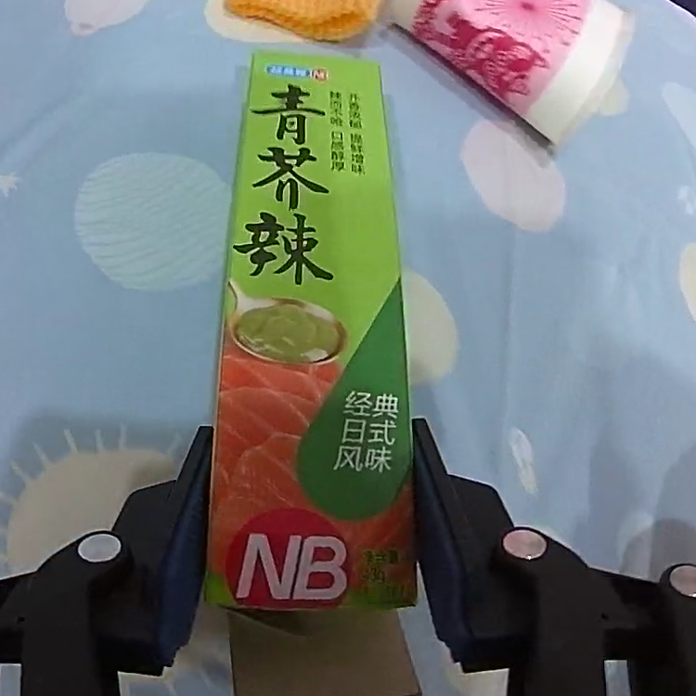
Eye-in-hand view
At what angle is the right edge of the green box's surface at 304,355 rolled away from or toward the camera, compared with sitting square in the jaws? 7° away
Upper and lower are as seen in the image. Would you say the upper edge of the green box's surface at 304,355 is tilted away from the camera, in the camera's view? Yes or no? yes
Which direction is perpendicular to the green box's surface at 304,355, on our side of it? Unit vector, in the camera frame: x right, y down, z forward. (0.19, -0.41, -0.89)
